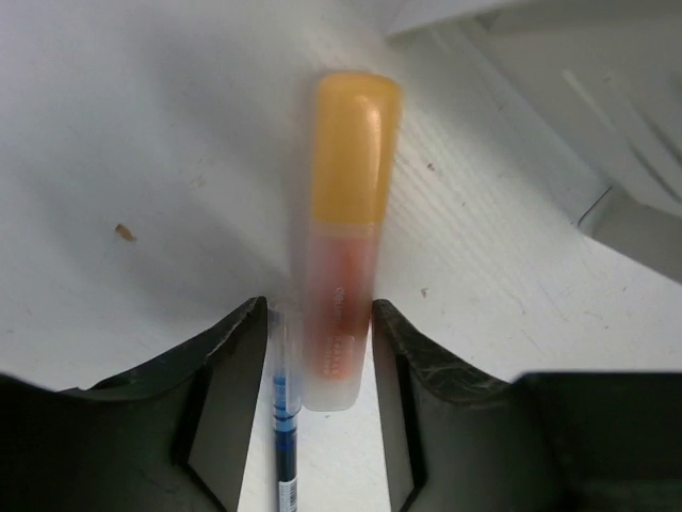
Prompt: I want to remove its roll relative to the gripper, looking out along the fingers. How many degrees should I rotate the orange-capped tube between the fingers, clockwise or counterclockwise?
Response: turn it 5° counterclockwise

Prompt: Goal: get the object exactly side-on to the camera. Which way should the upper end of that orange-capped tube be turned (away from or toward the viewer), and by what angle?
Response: turn it 27° away from the viewer

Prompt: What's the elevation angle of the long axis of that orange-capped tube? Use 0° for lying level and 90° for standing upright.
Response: 2°

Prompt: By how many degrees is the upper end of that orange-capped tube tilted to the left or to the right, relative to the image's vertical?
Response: 5° to the right

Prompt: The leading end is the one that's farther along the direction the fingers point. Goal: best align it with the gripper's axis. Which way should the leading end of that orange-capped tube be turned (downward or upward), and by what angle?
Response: turn it 64° downward

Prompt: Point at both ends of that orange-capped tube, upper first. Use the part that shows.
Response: (359, 73) and (328, 411)

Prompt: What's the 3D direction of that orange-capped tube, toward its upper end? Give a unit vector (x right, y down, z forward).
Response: (0.08, -0.91, -0.41)

